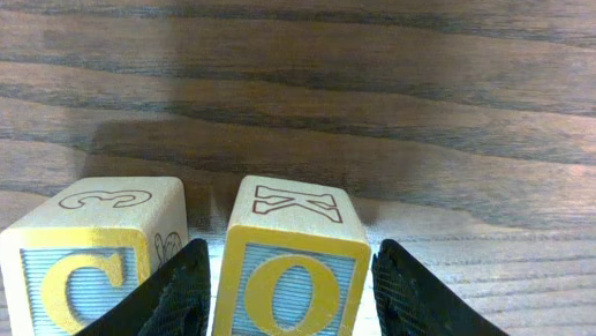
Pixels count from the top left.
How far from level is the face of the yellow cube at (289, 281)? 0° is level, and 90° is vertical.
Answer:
2°
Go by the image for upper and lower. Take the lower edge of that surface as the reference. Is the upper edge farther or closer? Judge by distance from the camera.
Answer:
Closer
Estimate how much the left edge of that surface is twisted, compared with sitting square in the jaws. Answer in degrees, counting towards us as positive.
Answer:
2
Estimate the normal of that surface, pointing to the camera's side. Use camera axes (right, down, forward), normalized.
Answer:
x=0.05, y=0.27, z=-0.96
